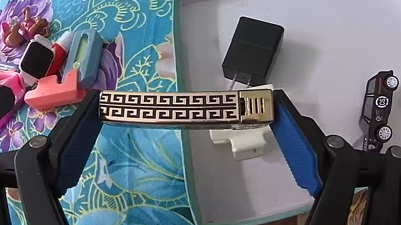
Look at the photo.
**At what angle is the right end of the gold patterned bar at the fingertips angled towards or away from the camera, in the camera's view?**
Towards by 3 degrees

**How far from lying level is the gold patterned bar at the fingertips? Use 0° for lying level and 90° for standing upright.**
8 degrees

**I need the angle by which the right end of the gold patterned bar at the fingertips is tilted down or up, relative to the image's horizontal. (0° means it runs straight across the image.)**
0 degrees

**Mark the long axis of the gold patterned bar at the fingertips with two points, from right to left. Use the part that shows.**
(273, 107) and (99, 107)

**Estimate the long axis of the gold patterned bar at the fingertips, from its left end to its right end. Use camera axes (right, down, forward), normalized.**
[1.00, -0.01, 0.01]

